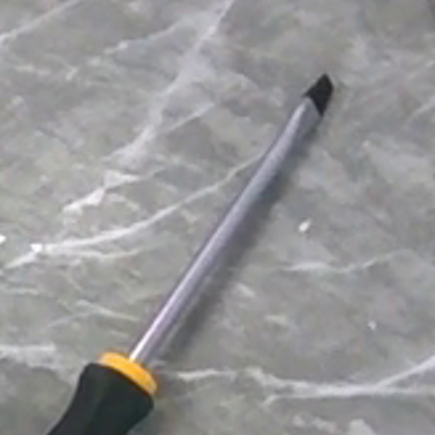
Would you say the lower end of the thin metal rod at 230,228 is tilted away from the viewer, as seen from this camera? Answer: no
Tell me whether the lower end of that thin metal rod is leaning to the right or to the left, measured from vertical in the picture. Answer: left
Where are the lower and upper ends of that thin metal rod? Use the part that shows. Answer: 140,363 and 328,80
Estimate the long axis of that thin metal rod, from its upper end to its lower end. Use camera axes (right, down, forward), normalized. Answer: [-0.48, 0.76, -0.44]
